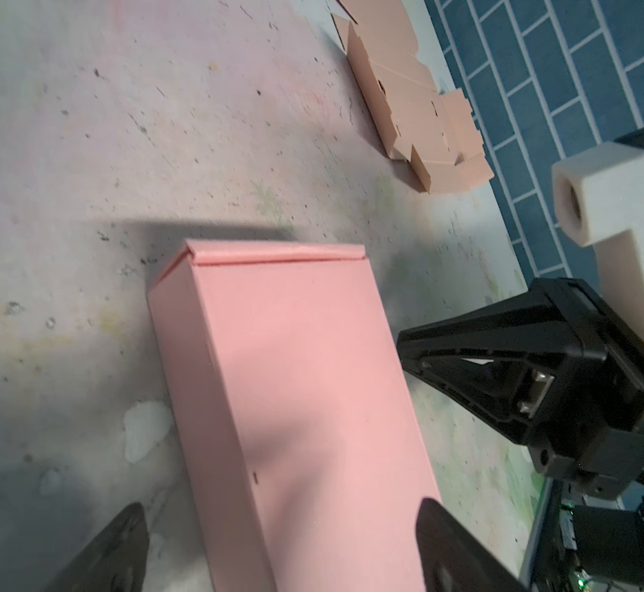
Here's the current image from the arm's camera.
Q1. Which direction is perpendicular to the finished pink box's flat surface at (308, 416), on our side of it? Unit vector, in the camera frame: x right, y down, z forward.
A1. x=0.71, y=-0.33, z=-0.62

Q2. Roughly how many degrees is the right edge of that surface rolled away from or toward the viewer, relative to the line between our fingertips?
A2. away from the viewer by 38 deg

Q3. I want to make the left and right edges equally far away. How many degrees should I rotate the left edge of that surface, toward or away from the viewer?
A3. turn it away from the viewer by 44 deg

